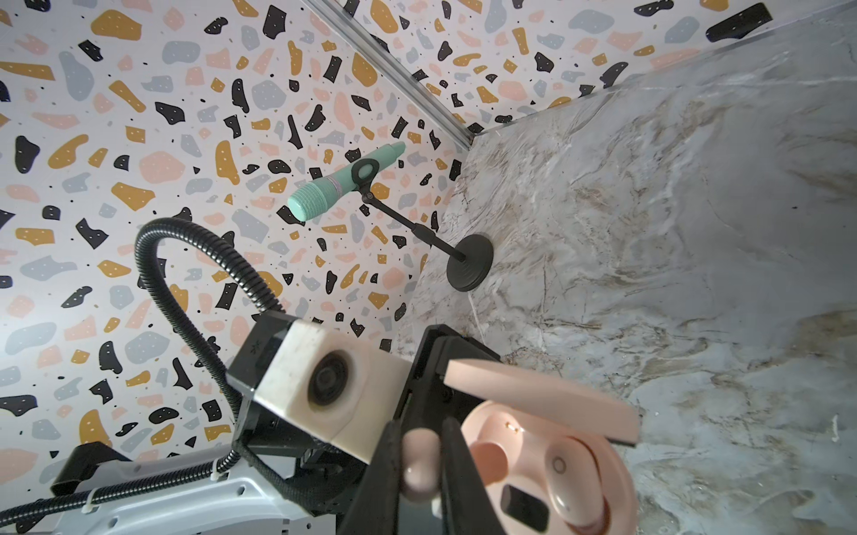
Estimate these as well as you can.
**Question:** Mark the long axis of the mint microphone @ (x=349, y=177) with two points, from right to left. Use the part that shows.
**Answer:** (x=404, y=143) and (x=292, y=213)

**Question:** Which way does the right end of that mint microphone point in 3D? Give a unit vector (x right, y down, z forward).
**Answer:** [0.54, -0.58, 0.62]

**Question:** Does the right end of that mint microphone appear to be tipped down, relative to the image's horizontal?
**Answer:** no

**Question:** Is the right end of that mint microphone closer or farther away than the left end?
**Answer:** farther away

